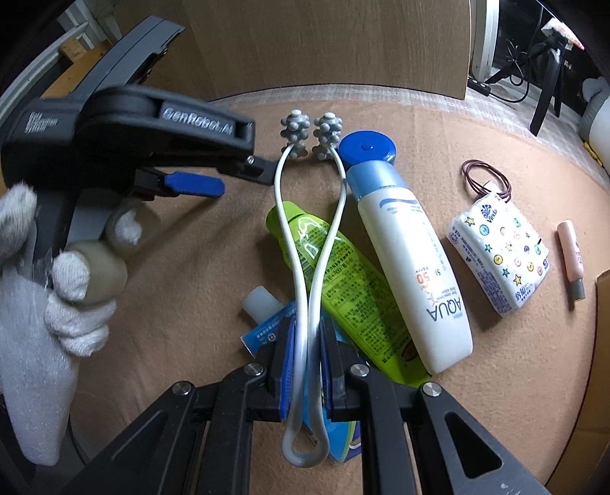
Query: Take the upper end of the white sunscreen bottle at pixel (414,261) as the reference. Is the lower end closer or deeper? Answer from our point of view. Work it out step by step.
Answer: Ends: lower (451,367); upper (362,160)
Axis, upper to lower (right, down, forward): (0.26, 0.87, -0.42)
Result: closer
